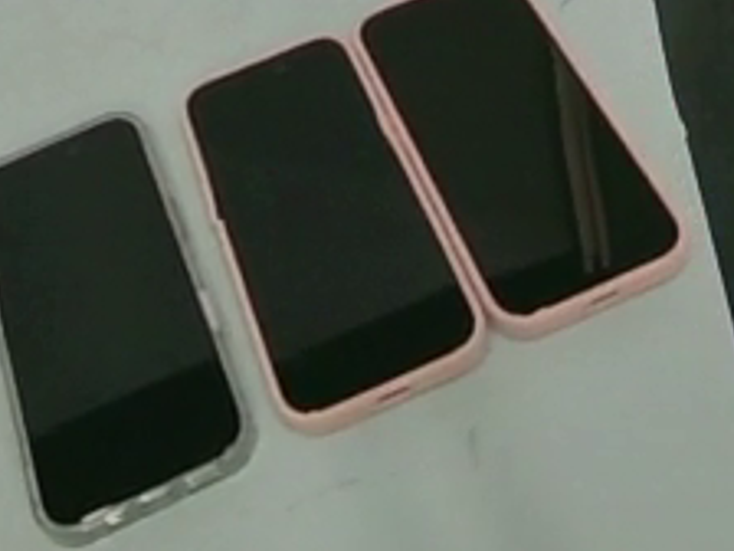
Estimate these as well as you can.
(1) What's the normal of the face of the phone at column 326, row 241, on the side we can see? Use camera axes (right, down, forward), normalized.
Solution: [-0.15, -0.47, -0.87]
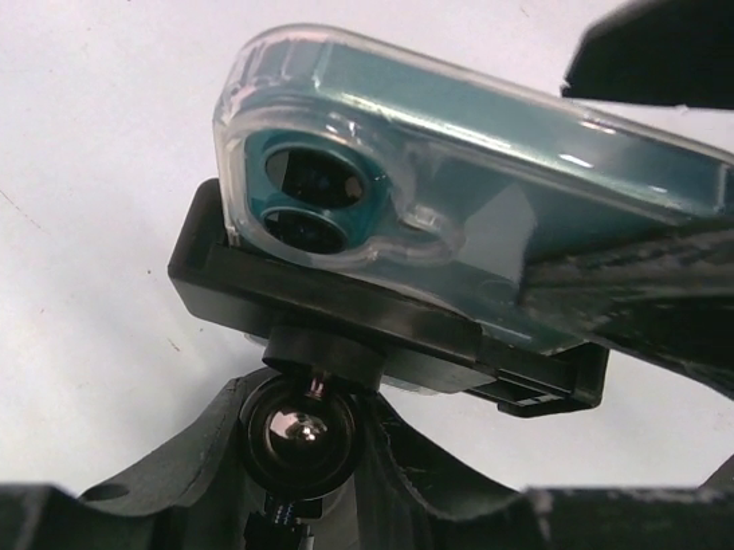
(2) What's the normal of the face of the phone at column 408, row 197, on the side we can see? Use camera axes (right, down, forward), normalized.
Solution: [-0.20, 0.86, -0.47]
